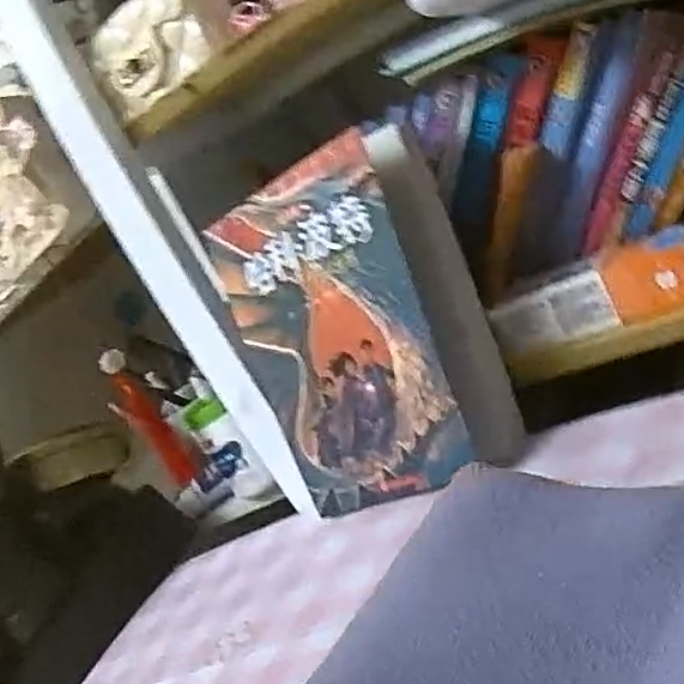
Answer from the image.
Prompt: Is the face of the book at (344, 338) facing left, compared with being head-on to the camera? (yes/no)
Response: Yes.

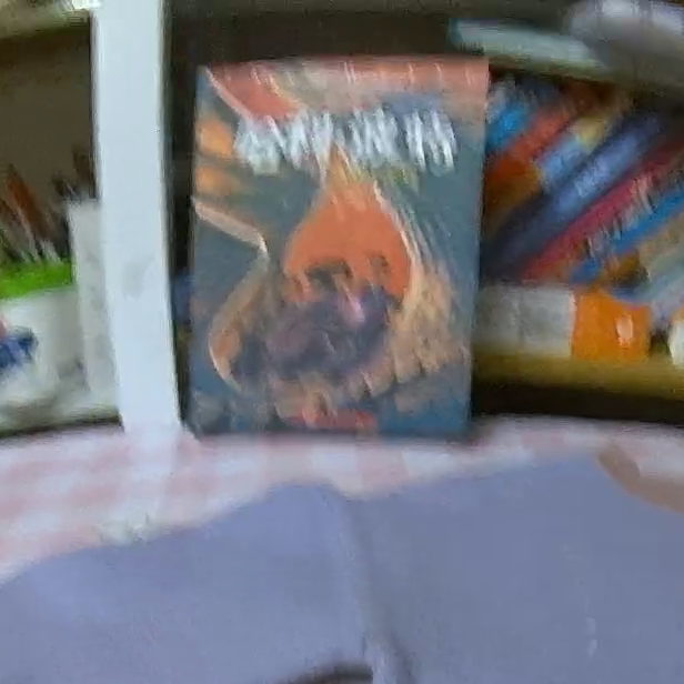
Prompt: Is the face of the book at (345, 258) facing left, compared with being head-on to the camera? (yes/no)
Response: Yes.

